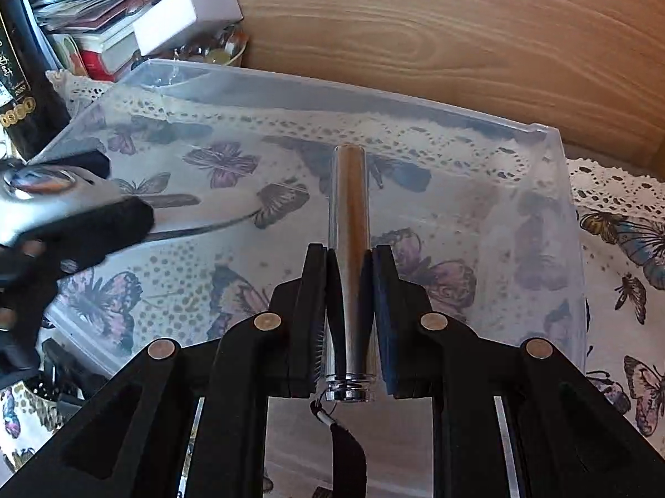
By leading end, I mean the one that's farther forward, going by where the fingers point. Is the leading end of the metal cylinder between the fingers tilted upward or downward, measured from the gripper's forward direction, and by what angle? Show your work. Ends: upper x=349, y=144; lower x=348, y=401
Axis, lower to upper (right, down, forward): x=0.03, y=-0.89, z=0.45
Fingers: x=0.04, y=-0.46, z=0.89
Result: up by 36°
